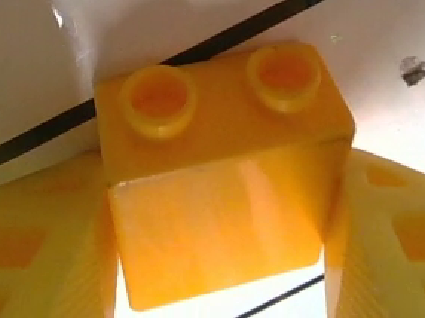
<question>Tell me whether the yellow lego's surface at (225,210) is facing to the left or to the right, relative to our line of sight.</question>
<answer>right</answer>
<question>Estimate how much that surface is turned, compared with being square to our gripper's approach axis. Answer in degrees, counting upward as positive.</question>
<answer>-8</answer>
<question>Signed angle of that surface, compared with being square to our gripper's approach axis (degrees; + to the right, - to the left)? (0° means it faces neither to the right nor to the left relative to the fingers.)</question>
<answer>13</answer>
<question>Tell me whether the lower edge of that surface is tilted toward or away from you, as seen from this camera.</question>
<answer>away</answer>
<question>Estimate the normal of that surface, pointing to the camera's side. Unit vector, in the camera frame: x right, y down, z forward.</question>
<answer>[0.22, 0.78, -0.59]</answer>
